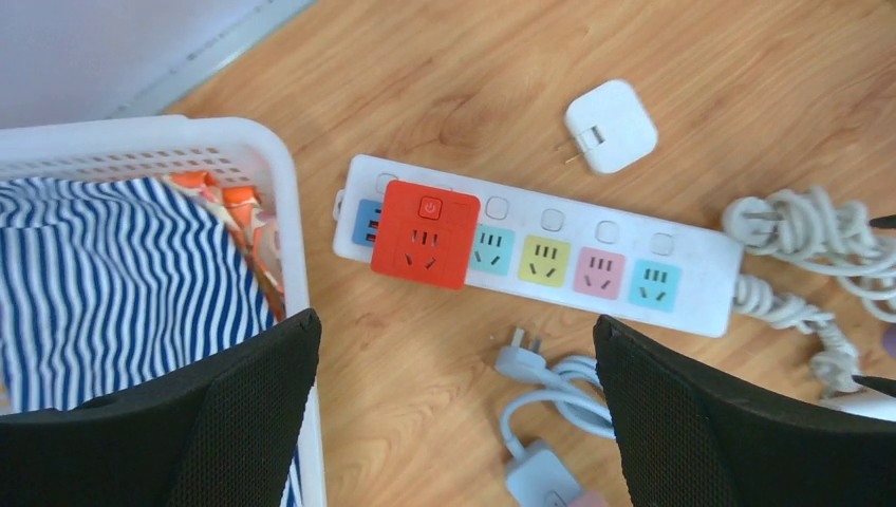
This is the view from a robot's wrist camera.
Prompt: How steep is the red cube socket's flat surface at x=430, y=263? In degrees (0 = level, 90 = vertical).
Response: 3°

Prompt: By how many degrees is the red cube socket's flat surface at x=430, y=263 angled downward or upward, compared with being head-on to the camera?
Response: 3° down

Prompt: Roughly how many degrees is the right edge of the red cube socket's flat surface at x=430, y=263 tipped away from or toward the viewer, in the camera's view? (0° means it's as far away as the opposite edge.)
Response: 5° toward

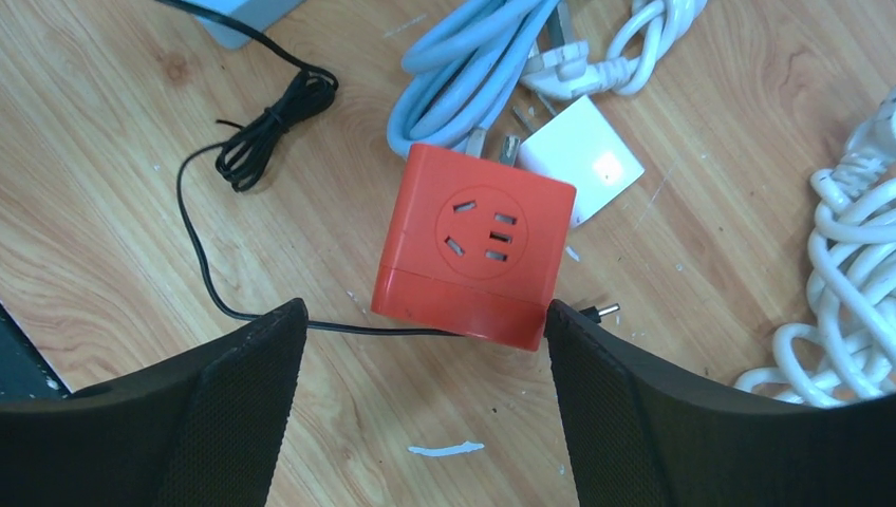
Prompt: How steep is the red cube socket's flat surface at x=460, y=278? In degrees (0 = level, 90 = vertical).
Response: 0°

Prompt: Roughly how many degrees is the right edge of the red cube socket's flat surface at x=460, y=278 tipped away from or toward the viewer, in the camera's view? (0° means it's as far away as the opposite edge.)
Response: 8° away

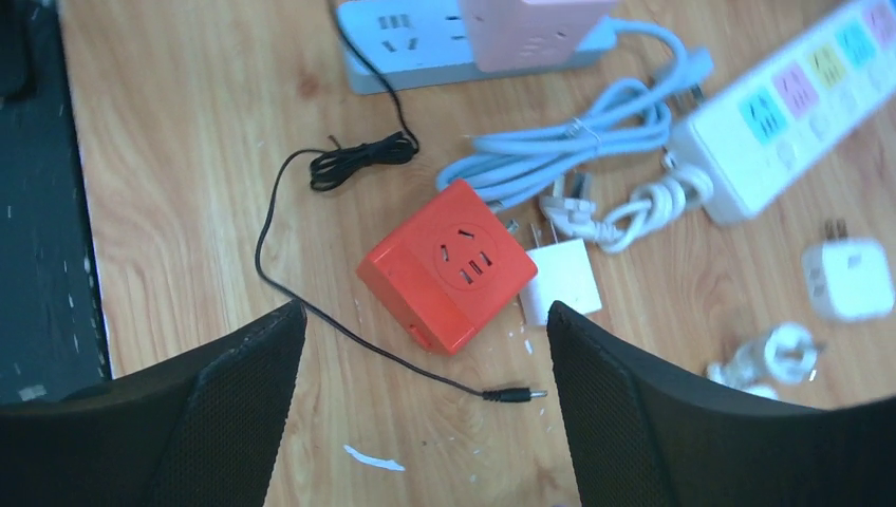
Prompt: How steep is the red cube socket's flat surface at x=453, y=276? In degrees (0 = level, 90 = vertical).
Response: 4°

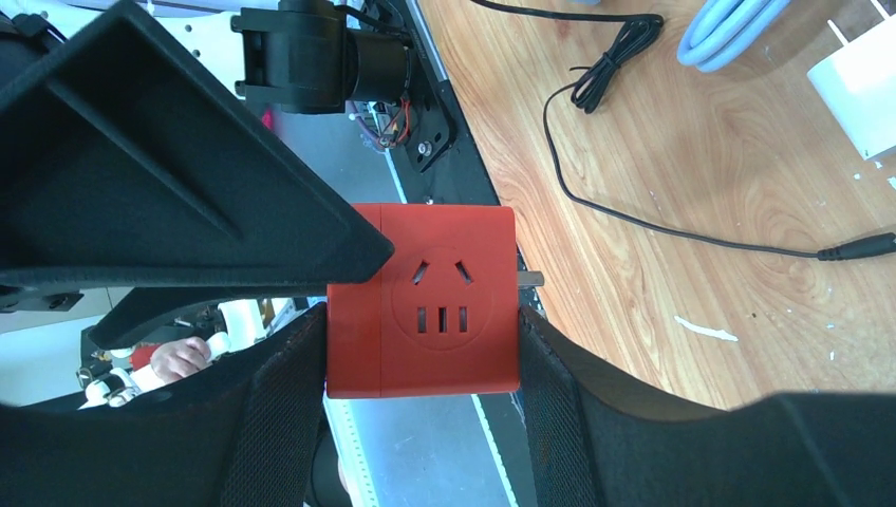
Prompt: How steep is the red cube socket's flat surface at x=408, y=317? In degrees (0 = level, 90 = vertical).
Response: 62°

